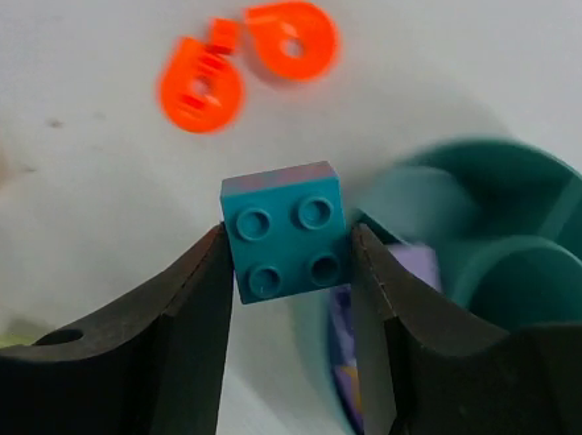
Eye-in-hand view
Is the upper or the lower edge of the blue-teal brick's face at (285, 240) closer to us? the upper edge
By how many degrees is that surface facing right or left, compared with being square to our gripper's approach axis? 9 degrees right
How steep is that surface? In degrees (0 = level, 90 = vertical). 22 degrees
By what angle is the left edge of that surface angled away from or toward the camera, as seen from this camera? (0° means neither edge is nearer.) 5 degrees toward the camera
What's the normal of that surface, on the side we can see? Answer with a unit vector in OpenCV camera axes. [0.09, 0.30, -0.95]
